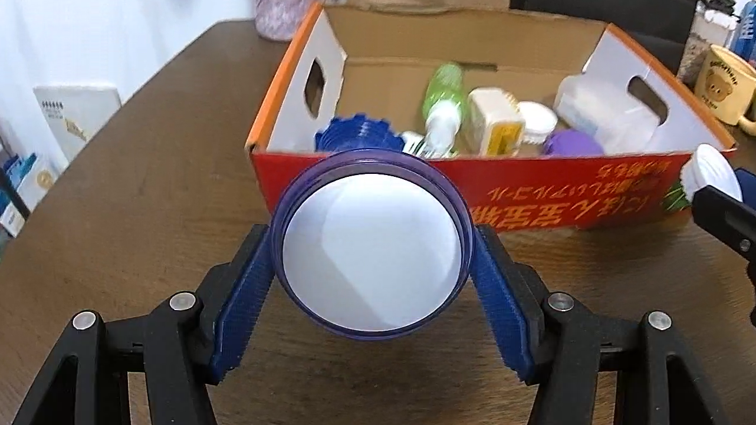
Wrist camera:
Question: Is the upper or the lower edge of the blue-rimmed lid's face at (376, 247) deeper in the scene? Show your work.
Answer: Normal (right, down, forward): (-0.05, -0.34, -0.94)
Result: Upper

